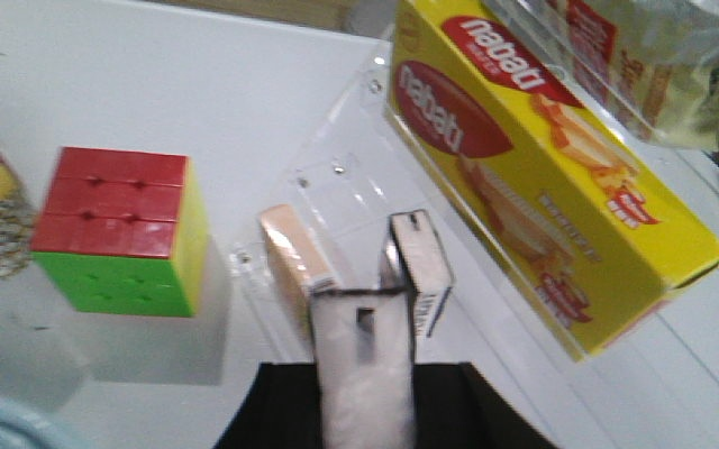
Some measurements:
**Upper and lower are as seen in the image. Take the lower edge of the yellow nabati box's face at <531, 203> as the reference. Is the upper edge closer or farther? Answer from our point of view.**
closer

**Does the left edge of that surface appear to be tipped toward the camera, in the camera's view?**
nope

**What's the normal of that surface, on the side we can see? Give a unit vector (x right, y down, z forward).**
x=-0.86, y=0.36, z=-0.35

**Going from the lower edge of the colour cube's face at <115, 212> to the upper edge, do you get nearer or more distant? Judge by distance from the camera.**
more distant

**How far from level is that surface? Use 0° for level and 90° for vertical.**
1 degree

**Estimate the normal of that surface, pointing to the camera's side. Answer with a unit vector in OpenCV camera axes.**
x=0.11, y=-0.56, z=-0.82

